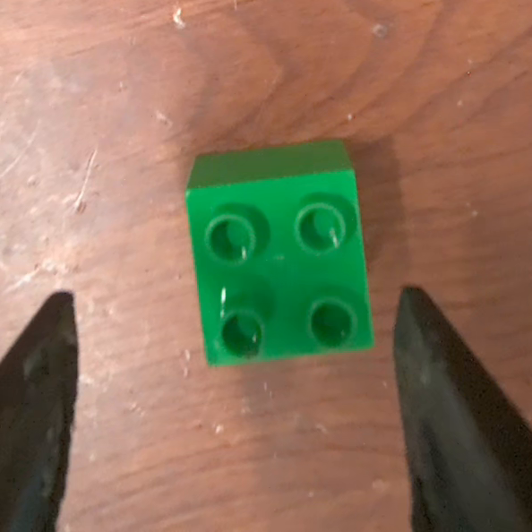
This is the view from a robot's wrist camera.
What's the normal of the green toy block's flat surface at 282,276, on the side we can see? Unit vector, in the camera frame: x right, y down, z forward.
(0.00, 0.43, -0.90)
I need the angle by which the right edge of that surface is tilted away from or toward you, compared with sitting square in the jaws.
Toward by 2°
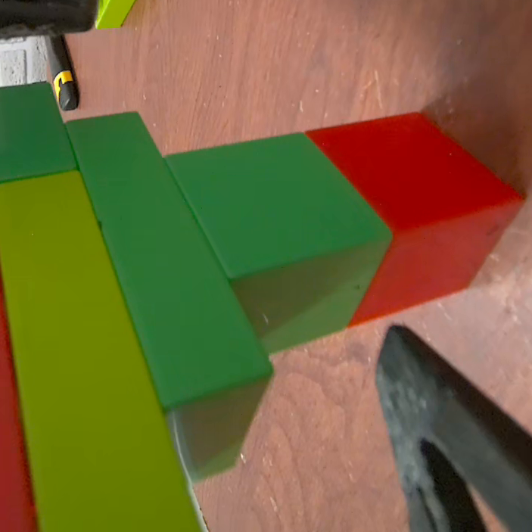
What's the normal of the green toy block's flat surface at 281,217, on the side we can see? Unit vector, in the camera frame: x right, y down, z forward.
(0.24, -0.64, -0.73)
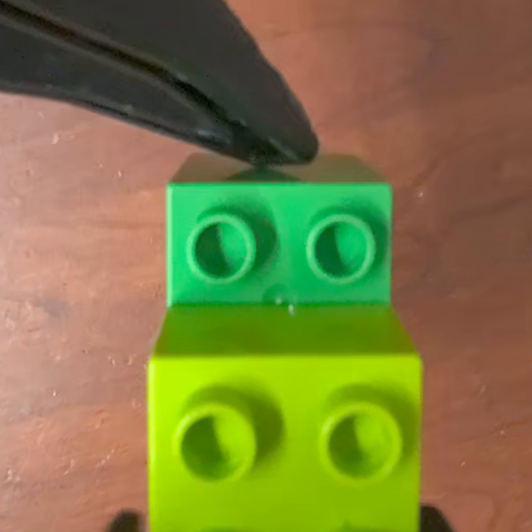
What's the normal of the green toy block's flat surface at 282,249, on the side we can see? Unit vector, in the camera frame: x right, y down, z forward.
(0.02, 0.27, -0.96)
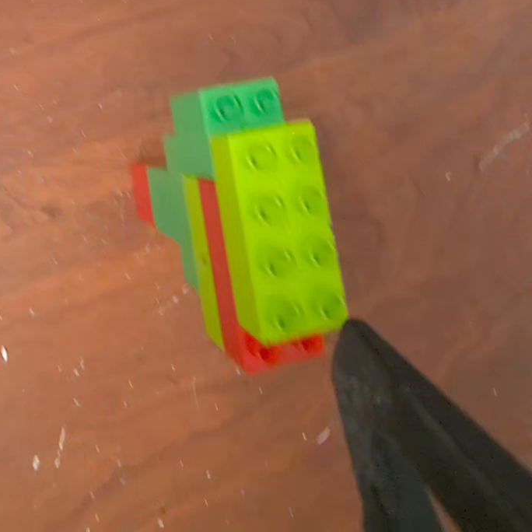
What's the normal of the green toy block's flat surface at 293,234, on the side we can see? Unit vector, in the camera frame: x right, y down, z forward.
(0.41, 0.18, -0.89)
